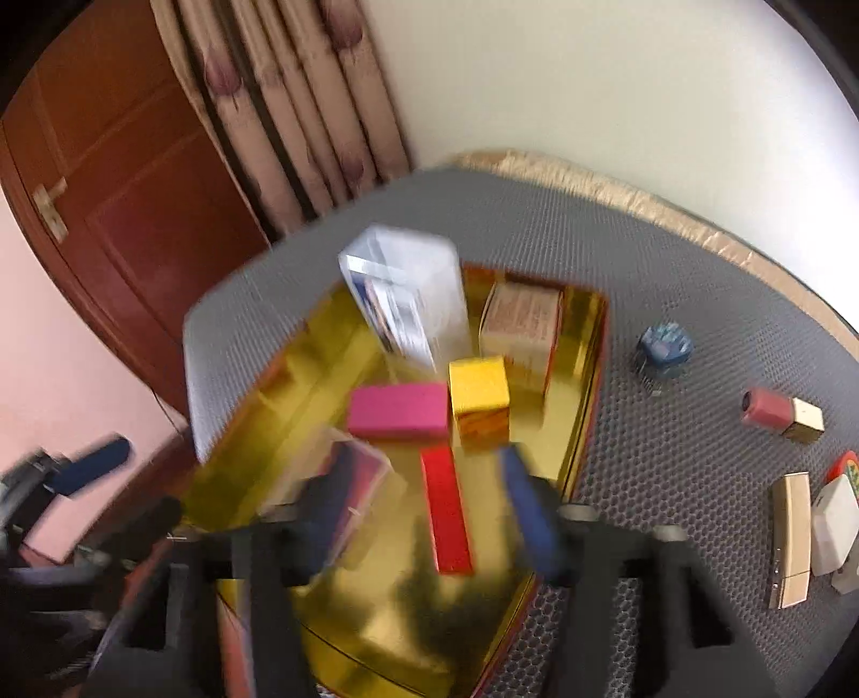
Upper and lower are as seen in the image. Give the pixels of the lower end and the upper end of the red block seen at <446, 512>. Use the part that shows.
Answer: <456, 577> and <436, 446>
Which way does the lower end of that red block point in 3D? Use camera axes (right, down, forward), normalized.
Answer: [0.14, 0.80, -0.58]
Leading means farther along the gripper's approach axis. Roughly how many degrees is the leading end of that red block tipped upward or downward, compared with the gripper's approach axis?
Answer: 42° upward
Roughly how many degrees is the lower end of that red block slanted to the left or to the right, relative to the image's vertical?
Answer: 9° to the right
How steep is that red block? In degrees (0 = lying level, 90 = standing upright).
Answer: 6°
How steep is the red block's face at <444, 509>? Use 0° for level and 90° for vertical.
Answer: 6°
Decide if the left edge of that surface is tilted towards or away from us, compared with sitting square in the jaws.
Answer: away from us
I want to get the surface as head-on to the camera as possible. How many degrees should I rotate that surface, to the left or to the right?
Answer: turn it 7° to the right
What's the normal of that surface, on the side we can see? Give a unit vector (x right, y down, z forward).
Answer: [-0.16, -0.57, -0.81]
